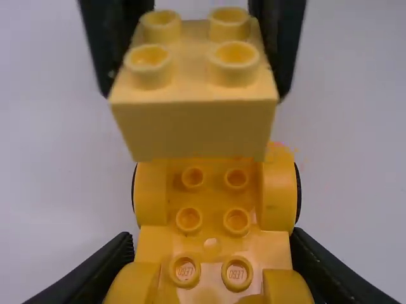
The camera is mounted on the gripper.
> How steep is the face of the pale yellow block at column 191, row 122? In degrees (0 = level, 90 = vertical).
83 degrees
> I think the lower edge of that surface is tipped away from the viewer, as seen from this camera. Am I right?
yes
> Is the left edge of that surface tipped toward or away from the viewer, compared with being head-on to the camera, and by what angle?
3 degrees away
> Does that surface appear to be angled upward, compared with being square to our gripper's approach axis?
no
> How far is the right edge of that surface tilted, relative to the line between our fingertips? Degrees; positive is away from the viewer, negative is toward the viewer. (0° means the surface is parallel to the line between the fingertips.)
0
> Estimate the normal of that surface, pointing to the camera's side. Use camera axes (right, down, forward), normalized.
(-0.01, 0.75, -0.67)
